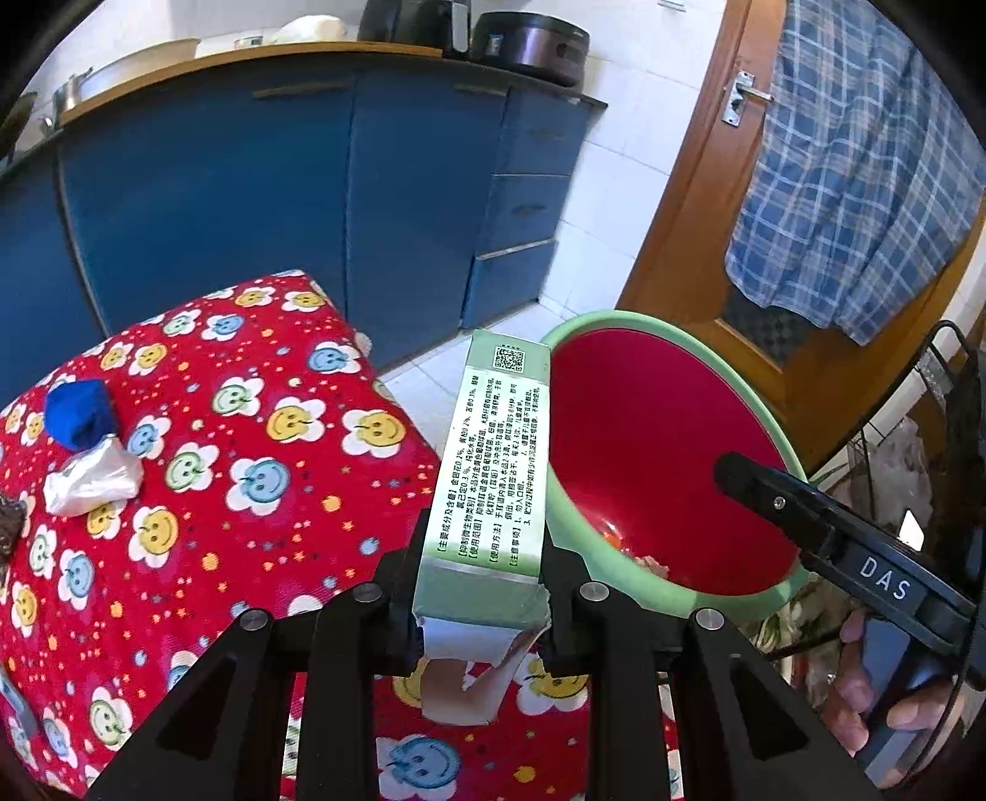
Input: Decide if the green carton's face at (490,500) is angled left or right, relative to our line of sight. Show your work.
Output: Normal (right, down, forward): (0.18, -0.60, -0.78)
Result: right
